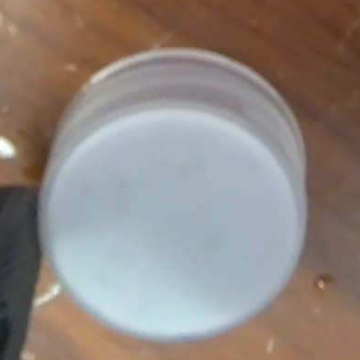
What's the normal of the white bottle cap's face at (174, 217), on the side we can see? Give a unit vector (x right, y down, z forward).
(-0.04, 0.57, -0.82)
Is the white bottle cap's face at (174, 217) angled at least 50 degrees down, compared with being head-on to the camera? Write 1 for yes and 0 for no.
0
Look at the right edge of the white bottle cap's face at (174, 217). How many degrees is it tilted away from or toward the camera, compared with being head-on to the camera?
toward by 4 degrees
